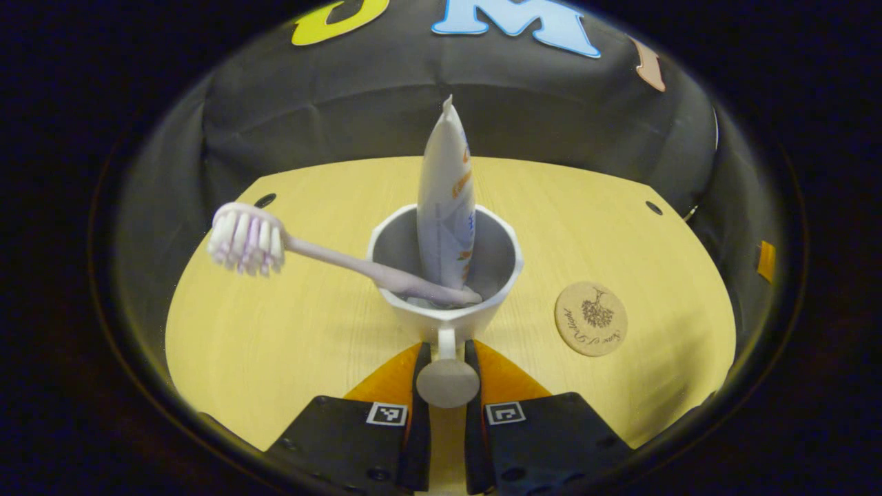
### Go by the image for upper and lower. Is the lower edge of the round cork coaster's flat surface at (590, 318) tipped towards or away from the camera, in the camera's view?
towards the camera

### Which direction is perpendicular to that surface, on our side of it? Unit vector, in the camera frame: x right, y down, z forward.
x=0.03, y=-0.67, z=-0.75

